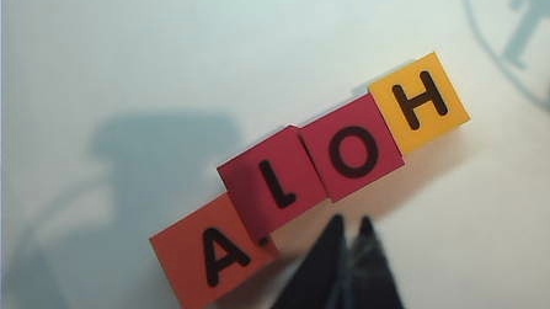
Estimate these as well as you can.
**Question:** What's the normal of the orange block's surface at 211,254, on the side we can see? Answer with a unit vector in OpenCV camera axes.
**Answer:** x=-0.17, y=-0.02, z=-0.99

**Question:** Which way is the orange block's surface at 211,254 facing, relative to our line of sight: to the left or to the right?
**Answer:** left

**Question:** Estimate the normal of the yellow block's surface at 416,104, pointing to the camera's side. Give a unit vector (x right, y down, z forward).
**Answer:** x=-0.20, y=-0.02, z=-0.98

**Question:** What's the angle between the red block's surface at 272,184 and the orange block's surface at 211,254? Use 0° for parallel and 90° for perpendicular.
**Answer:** 0°

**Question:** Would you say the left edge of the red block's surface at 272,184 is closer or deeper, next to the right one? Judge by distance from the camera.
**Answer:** deeper

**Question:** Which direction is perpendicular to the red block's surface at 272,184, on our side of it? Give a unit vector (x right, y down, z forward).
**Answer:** x=-0.17, y=-0.02, z=-0.98

